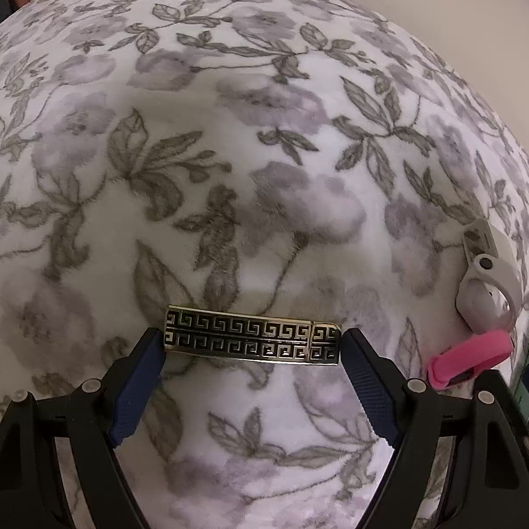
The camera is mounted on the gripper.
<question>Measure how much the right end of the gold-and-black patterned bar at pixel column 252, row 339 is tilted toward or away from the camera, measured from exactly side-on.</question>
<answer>8° away from the camera.</answer>
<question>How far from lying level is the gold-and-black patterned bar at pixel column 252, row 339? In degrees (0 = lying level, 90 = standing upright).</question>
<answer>1°.</answer>
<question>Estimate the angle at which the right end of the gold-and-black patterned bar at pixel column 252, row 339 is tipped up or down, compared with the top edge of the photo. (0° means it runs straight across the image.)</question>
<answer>6° down.</answer>
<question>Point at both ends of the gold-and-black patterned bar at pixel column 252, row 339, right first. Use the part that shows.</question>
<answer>column 340, row 345 and column 164, row 328</answer>
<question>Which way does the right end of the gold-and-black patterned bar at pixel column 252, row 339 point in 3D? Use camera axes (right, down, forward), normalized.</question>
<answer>(0.98, 0.13, 0.14)</answer>
